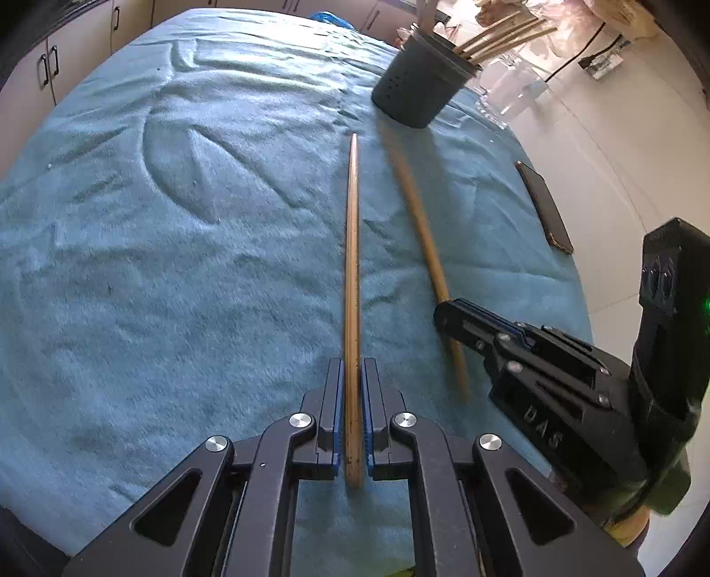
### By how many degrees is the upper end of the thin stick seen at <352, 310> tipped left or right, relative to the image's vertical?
0 degrees

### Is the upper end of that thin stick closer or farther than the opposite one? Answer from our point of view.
farther

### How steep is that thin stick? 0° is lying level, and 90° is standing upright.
2 degrees

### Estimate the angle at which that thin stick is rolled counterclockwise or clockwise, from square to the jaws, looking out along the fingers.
0 degrees

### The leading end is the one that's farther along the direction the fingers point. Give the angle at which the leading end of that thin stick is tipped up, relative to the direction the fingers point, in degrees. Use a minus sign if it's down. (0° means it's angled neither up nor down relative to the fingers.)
52

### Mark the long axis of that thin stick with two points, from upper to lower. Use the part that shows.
<352, 133> and <352, 487>

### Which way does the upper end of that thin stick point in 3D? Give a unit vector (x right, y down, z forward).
(0.00, -0.91, 0.41)

